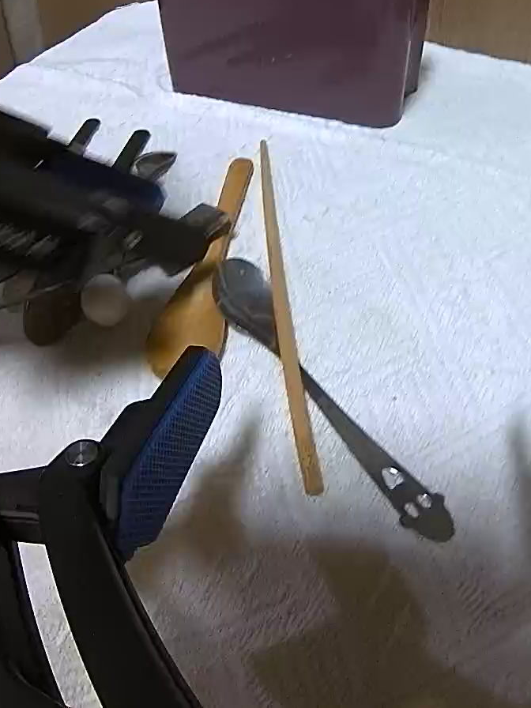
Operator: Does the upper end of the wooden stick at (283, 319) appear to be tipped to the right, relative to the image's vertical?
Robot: No.
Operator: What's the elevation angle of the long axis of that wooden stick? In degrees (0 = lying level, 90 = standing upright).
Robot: 1°.
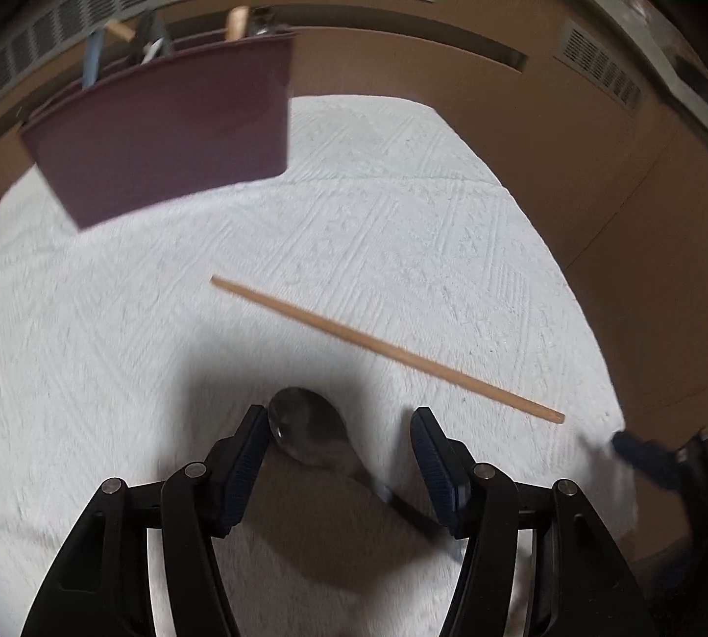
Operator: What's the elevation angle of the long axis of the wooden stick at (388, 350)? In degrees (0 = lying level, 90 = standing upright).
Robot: 0°.
